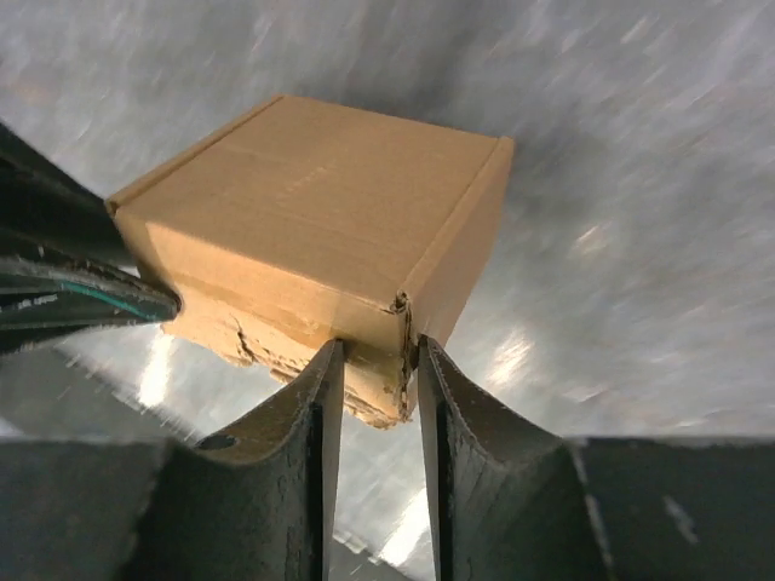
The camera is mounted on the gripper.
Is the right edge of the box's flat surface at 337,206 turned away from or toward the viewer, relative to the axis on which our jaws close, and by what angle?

0 deg

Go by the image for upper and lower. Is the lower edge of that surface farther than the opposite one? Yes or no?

No

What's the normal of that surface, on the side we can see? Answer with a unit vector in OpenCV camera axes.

(0.00, -0.69, -0.73)

